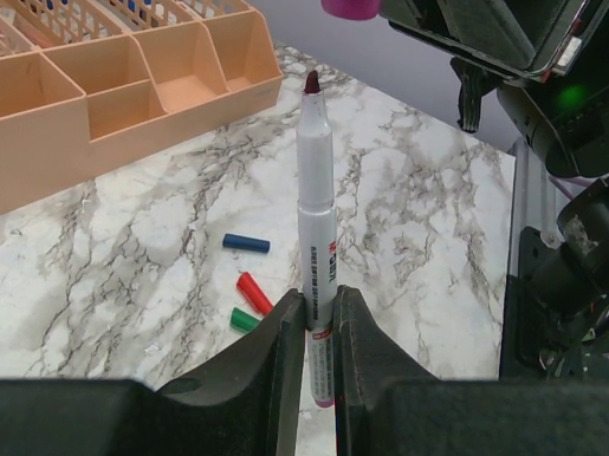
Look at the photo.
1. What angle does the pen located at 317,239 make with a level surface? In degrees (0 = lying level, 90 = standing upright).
70°
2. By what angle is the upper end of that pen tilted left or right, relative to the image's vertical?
2° left
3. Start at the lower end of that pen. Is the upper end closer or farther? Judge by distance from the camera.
closer
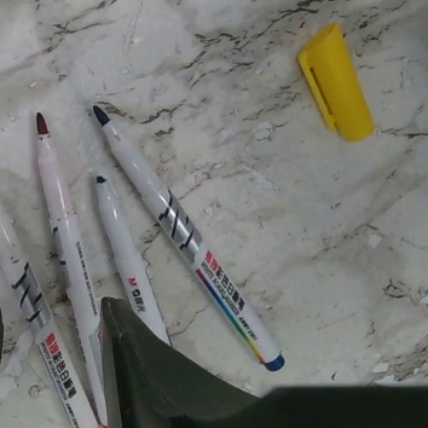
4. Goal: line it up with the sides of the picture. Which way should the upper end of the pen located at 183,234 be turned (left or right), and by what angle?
turn it 35° right
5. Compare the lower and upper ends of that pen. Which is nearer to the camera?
upper
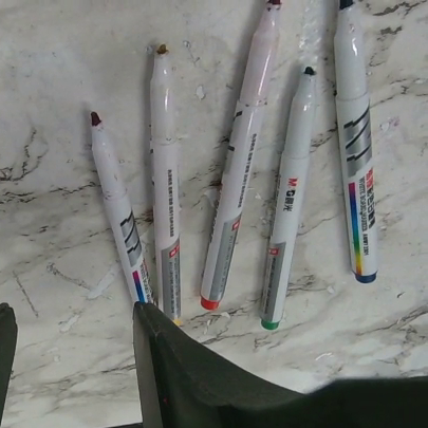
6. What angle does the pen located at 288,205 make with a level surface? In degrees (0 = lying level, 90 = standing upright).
1°
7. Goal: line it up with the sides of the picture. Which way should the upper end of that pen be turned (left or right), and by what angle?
turn it 8° left
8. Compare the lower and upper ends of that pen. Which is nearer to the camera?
upper
